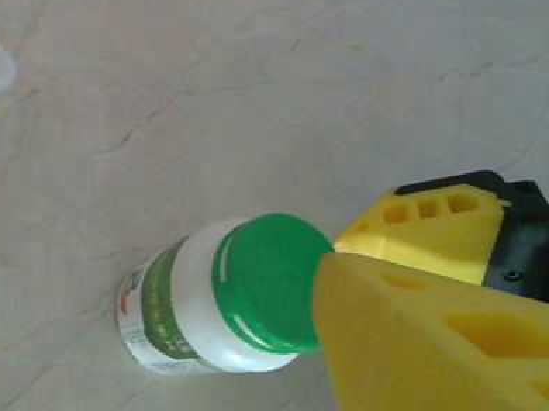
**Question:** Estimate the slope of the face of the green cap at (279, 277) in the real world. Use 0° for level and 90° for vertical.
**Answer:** 3°.

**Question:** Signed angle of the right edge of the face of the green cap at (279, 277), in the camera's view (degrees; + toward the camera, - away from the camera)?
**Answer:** -31

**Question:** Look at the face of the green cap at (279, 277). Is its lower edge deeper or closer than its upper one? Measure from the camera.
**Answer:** Closer.

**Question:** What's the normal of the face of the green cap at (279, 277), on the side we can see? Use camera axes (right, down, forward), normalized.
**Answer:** x=0.49, y=-0.33, z=-0.81

